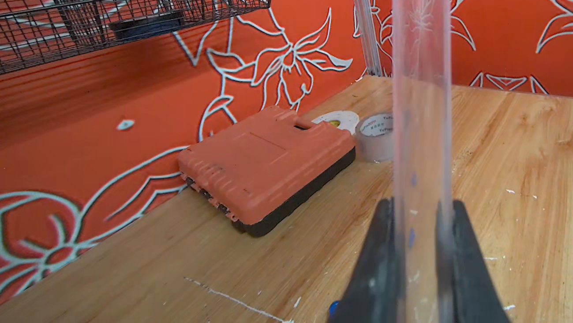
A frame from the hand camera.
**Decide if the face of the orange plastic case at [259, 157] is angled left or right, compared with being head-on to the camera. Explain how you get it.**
Normal (right, down, forward): x=-0.28, y=-0.82, z=-0.50
Result: Left.

